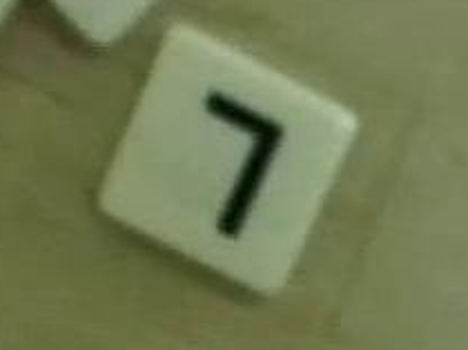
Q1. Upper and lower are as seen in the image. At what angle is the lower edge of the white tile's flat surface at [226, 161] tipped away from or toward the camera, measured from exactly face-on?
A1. 4 degrees away

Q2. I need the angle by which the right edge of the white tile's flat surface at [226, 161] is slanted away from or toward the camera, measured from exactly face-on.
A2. 9 degrees toward

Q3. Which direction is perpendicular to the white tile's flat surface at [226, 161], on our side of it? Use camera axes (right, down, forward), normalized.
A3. (-0.16, 0.07, -0.98)

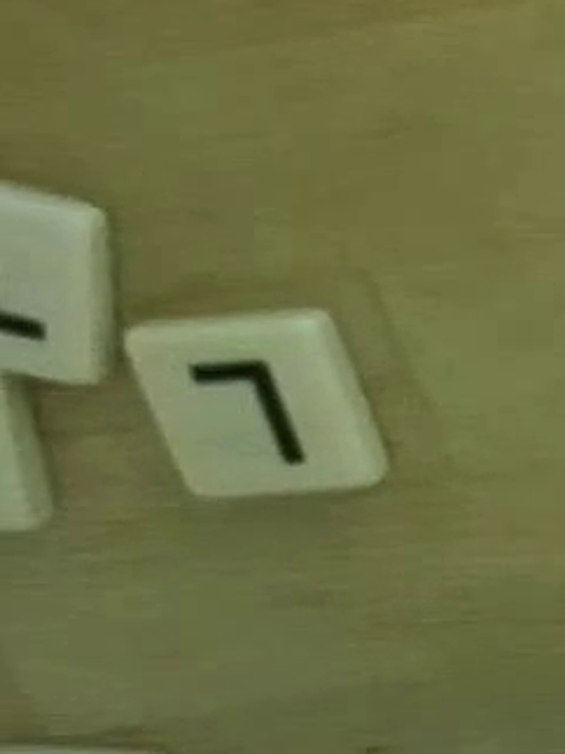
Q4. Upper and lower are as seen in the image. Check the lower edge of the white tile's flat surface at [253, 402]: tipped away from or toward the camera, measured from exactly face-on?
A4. away

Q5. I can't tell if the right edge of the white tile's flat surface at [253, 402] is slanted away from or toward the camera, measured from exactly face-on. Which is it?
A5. toward

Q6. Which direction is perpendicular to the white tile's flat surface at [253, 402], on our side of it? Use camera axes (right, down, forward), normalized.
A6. (-0.47, 0.37, -0.80)

